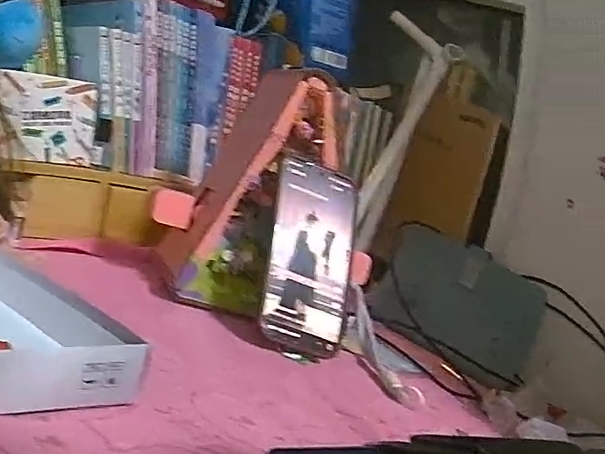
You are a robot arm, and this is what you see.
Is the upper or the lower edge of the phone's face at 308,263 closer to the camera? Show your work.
Normal (right, down, forward): (0.45, -0.24, -0.86)
Result: the lower edge

